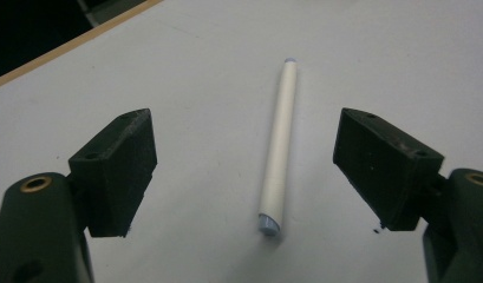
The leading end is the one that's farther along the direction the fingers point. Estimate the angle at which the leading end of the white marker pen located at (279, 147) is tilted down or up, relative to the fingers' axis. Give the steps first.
Ends: upper (290, 59); lower (267, 236)
Axis, lower to upper (right, down, forward): (0.19, -0.77, 0.61)
Fingers: (-0.03, -0.30, 0.95)
Result: 35 deg up
